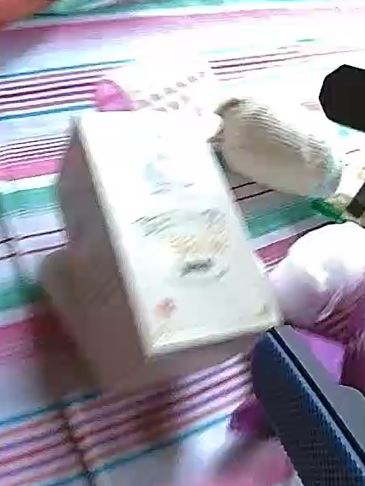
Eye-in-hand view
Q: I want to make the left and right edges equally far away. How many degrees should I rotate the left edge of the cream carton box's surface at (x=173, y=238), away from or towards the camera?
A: turn it away from the camera by 24 degrees
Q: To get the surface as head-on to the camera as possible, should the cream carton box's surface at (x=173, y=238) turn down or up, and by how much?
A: turn it down by 31 degrees
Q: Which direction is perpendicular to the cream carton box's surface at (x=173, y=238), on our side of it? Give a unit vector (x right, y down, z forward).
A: [0.37, -0.47, -0.80]
